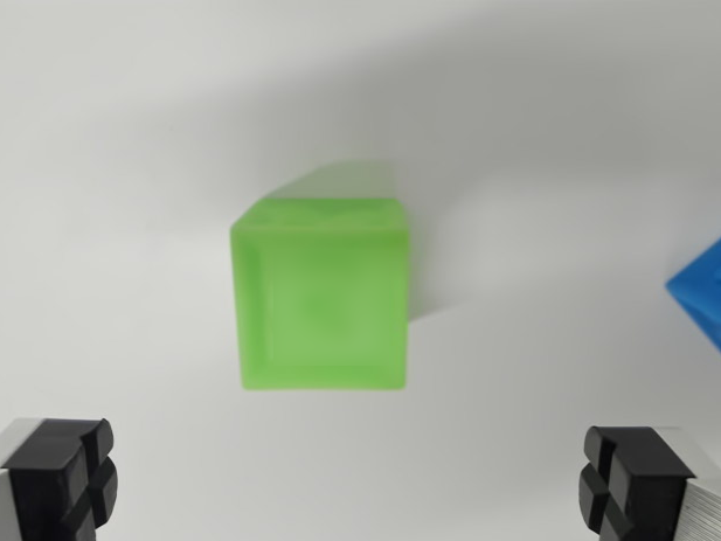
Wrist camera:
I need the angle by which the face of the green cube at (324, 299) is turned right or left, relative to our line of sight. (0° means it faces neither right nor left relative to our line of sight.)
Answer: 4° left
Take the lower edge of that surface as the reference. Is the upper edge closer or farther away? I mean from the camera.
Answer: Closer
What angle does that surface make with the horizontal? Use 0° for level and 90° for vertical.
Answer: 1°
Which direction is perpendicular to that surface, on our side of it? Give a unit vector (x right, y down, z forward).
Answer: [0.00, 0.28, -0.96]
